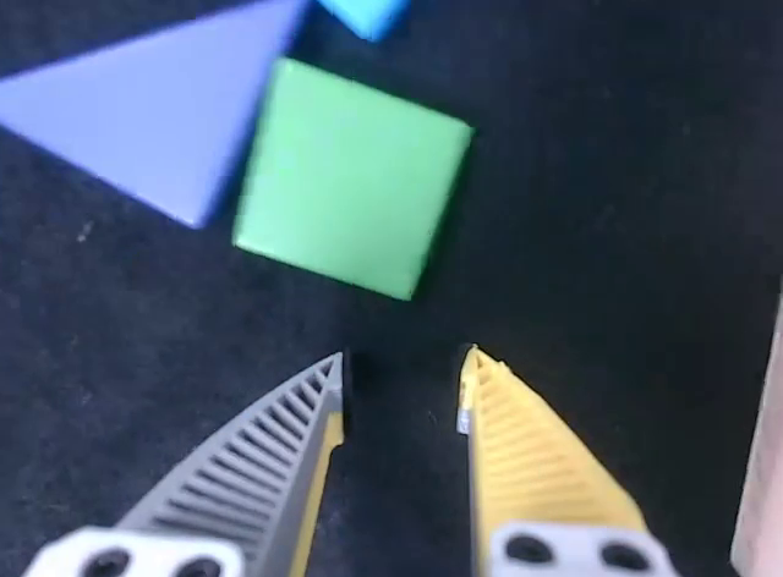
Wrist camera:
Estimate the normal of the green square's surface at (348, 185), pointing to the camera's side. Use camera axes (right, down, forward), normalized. [0.03, 0.28, -0.96]
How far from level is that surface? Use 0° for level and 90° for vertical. 1 degree.
